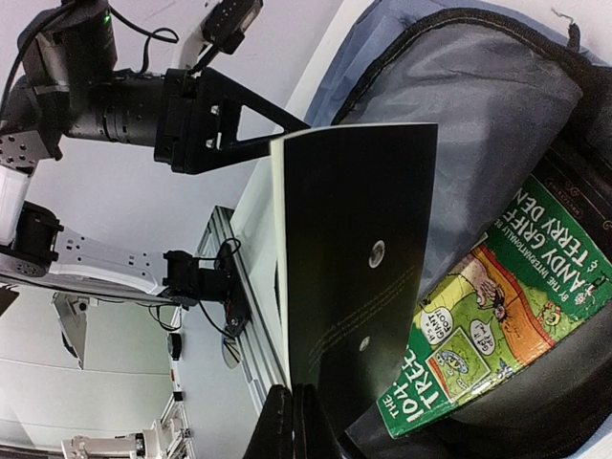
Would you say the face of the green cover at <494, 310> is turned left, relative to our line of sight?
Yes
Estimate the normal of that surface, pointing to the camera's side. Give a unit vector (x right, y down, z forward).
[-0.84, -0.18, -0.51]
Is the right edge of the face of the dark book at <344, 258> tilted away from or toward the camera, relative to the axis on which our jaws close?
Away
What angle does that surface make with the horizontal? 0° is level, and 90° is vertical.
69 degrees
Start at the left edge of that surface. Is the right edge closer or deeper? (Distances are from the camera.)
Deeper
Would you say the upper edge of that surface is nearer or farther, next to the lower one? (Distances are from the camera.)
Nearer
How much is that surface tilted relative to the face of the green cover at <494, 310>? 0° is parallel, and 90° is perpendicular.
69 degrees
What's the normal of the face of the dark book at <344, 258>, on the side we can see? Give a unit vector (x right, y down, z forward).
[0.74, 0.25, -0.62]
